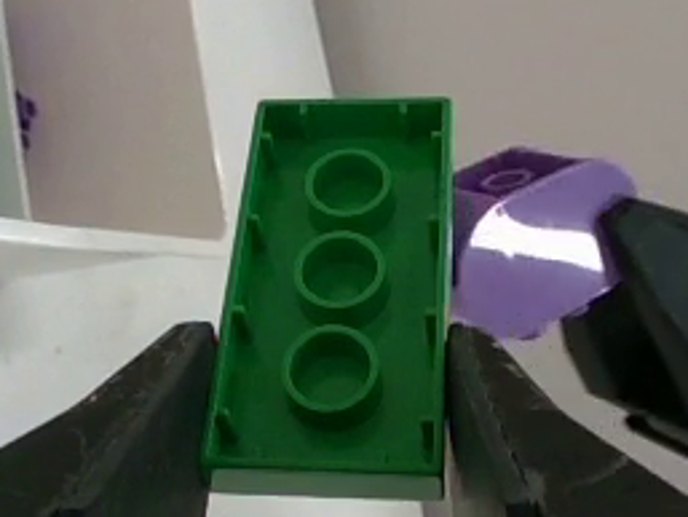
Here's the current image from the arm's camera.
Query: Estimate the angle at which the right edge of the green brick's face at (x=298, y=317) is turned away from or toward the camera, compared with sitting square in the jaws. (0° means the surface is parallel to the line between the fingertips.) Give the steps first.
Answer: Normal (right, down, forward): [-0.09, -0.65, -0.76]
Line between the fingertips: [1.00, -0.01, -0.04]
Result: toward the camera by 3°
